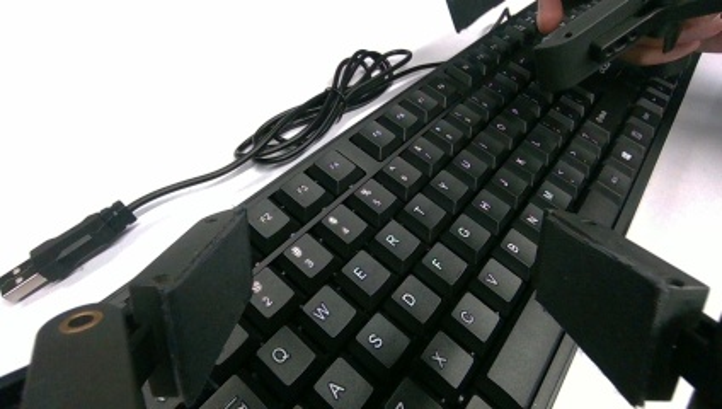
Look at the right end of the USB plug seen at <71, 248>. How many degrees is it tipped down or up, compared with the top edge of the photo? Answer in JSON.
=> {"direction": "up", "degrees": 35}
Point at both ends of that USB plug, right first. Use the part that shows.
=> <127, 209> and <2, 295>
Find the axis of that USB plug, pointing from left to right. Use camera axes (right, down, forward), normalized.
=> [0.63, -0.63, 0.45]
